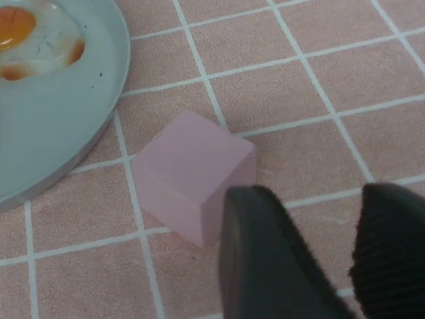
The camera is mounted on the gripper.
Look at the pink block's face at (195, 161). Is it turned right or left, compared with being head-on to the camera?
Left.
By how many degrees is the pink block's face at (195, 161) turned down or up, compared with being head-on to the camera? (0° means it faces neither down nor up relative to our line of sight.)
Up by 35 deg.
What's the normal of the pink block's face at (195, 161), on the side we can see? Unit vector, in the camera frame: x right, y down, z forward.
[-0.10, -0.57, -0.81]
